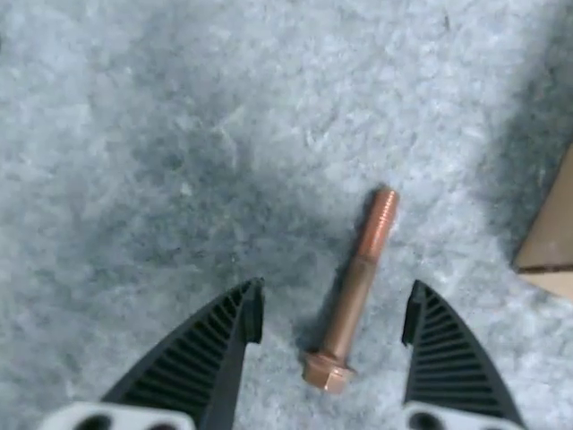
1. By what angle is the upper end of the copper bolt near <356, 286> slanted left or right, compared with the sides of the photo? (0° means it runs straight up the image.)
Right by 19 deg.
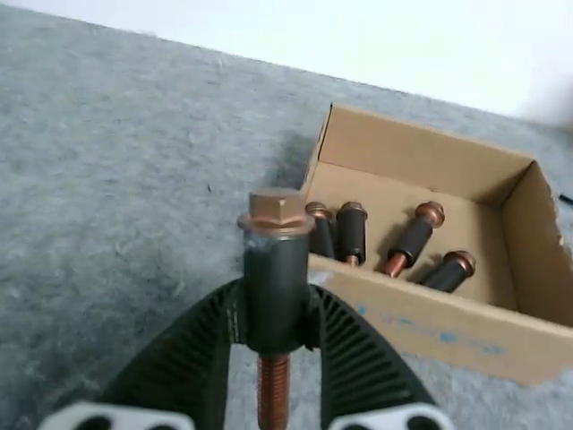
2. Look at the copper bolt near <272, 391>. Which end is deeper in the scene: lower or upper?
Lower.
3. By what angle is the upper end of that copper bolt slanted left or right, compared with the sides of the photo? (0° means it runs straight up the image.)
Right by 3 deg.
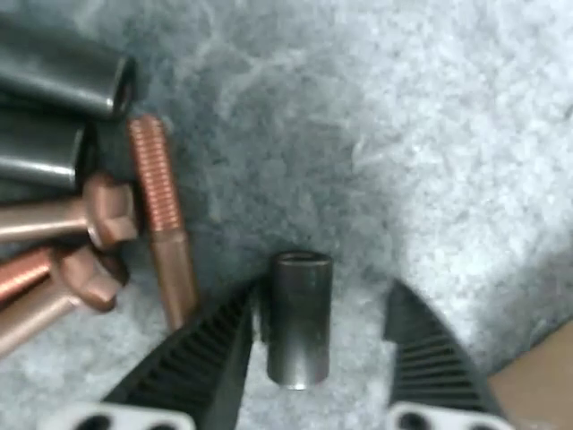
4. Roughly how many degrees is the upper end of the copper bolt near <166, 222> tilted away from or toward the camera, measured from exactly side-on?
Toward by 7 deg.
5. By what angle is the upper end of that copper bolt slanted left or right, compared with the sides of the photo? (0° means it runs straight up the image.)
Left by 12 deg.
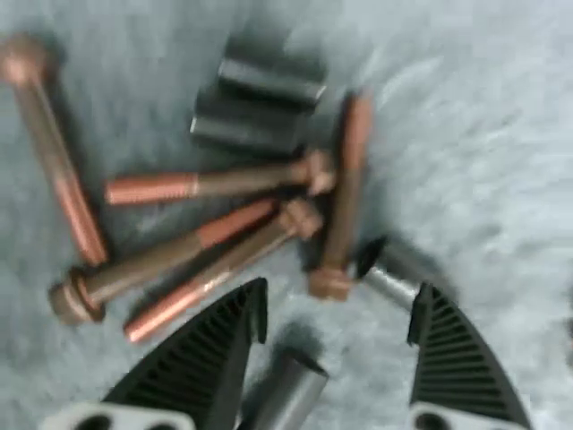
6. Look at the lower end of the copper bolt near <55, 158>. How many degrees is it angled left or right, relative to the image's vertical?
Right by 21 deg.
